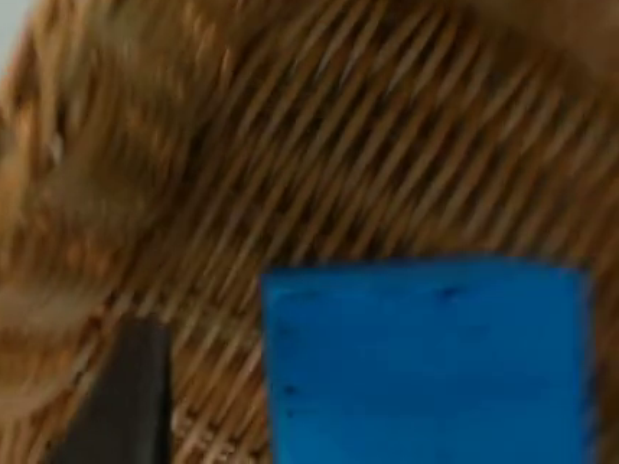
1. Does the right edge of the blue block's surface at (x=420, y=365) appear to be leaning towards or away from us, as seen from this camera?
Away from us.
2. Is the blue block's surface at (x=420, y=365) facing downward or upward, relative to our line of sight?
Downward.
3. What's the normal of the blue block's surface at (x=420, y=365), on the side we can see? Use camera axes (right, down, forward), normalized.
[0.14, 0.08, -0.99]
